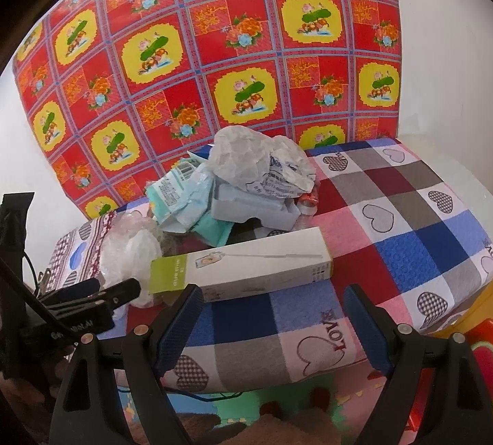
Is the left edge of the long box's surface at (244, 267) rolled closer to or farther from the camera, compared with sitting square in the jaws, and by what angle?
9 degrees farther
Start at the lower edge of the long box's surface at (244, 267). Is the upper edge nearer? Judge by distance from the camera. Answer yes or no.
No
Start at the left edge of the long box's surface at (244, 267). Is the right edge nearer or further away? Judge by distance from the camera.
Nearer
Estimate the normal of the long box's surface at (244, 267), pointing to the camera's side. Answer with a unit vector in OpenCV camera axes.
x=-0.25, y=-0.63, z=-0.73
